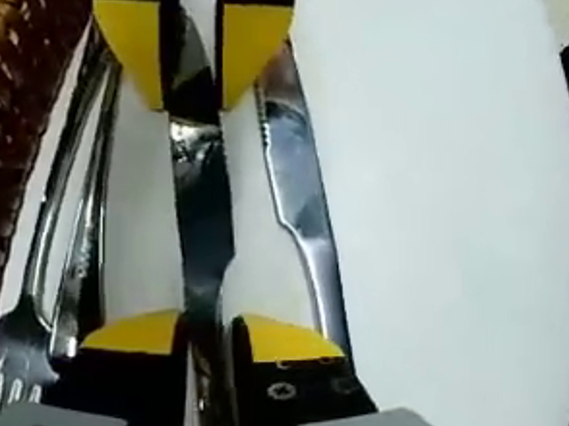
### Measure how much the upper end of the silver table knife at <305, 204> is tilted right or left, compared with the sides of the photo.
left by 14°

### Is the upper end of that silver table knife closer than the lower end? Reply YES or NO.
NO

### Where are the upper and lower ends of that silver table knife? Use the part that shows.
<264, 49> and <339, 359>

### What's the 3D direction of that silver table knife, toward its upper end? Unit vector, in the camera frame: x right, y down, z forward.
[-0.23, -0.96, 0.14]

